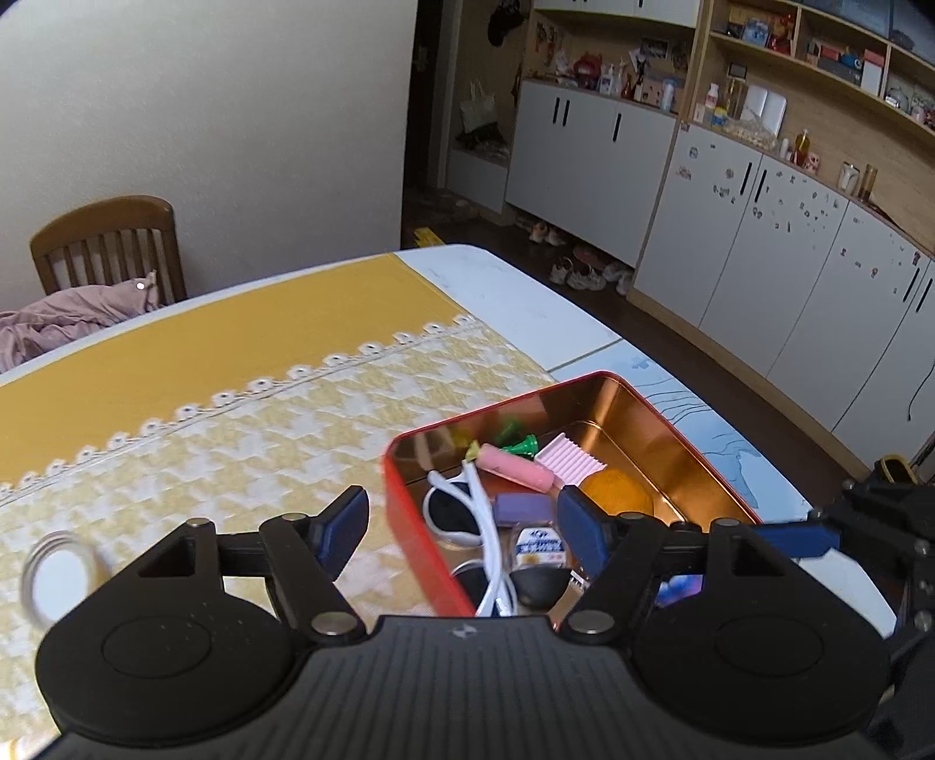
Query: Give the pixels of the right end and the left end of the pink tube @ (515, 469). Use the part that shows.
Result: (552, 483) and (478, 453)
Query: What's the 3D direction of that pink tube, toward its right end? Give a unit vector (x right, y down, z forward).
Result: [0.92, 0.39, 0.02]
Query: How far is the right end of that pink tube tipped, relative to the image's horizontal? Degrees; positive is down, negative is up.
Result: 22
